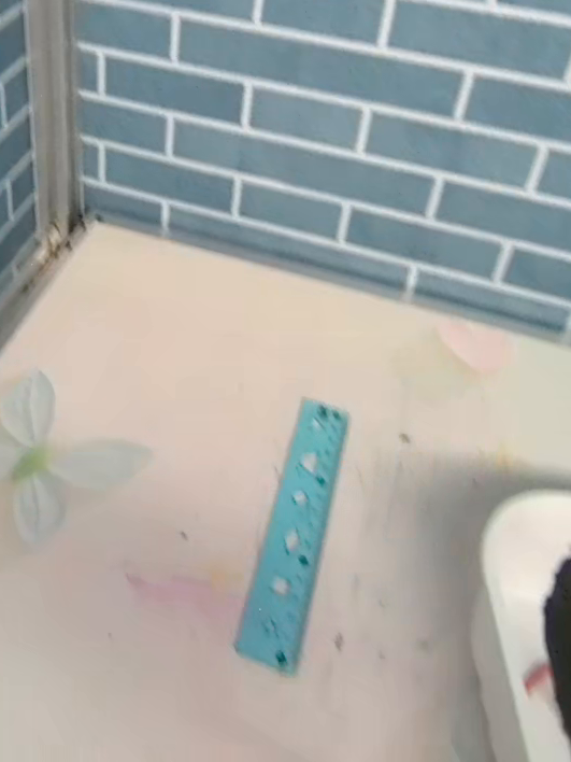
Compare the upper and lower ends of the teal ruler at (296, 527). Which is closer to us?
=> lower
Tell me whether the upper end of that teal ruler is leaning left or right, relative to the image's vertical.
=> right
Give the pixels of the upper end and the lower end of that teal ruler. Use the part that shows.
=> (325, 404) and (263, 665)
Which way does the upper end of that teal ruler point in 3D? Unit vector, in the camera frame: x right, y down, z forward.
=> (0.24, -0.68, 0.70)
